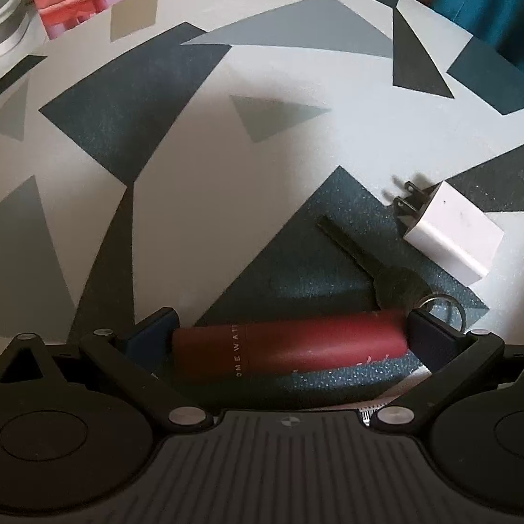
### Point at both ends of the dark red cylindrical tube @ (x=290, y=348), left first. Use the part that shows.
(x=172, y=354) and (x=407, y=332)

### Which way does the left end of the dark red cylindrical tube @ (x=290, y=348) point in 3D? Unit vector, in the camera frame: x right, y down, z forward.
[-1.00, 0.06, -0.06]

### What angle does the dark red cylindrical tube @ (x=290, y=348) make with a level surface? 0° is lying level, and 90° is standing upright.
1 degree

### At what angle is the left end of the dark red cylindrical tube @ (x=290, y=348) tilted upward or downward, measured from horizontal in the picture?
5 degrees downward

